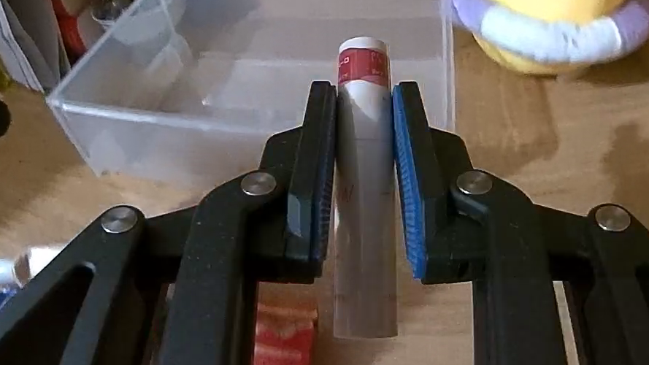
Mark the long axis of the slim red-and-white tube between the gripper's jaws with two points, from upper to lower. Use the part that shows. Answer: 366,36 and 365,339
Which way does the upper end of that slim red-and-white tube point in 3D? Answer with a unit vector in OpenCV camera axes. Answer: x=0.04, y=-0.97, z=0.25
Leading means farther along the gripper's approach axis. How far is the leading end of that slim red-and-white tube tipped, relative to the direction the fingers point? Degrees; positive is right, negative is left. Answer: 1
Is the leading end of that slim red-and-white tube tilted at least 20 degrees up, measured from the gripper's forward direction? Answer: yes
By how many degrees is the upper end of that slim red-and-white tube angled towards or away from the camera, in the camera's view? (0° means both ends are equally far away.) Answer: away by 15 degrees
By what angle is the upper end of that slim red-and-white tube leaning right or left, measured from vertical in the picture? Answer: 0 degrees
